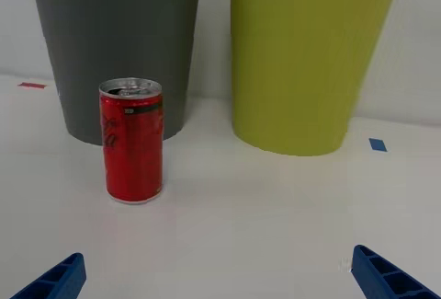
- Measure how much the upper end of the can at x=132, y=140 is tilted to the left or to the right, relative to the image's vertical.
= 3 degrees left
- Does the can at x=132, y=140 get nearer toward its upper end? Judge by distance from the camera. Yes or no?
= yes
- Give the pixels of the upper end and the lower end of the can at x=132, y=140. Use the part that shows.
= x=129, y=77 and x=135, y=203
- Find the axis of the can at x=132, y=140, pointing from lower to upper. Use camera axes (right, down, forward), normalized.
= [0.06, -0.91, -0.42]
